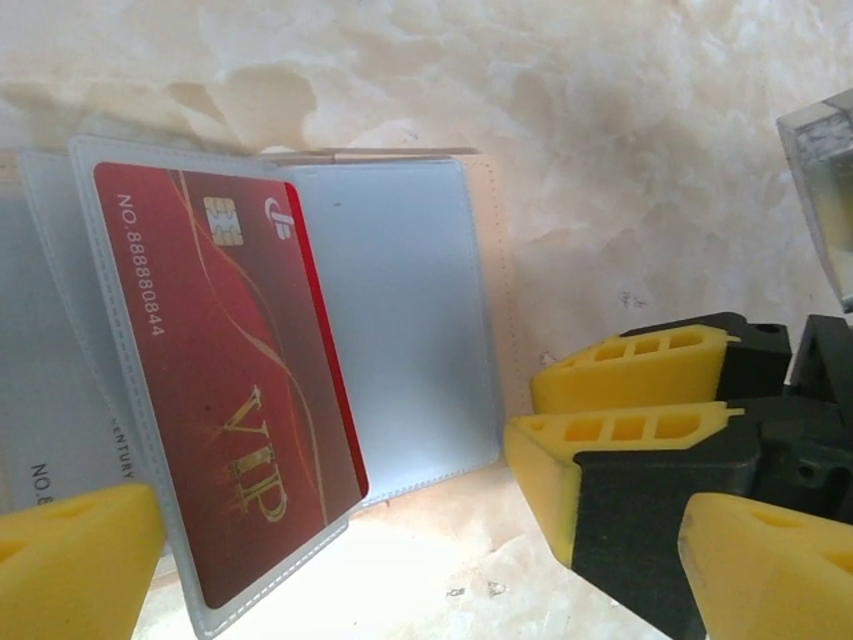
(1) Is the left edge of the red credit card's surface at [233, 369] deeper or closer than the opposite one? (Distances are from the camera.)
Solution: Closer.
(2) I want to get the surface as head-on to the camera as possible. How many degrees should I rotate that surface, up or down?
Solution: Turn it 10° down.
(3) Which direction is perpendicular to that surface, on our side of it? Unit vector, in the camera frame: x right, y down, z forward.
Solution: (0.87, -0.18, -0.47)
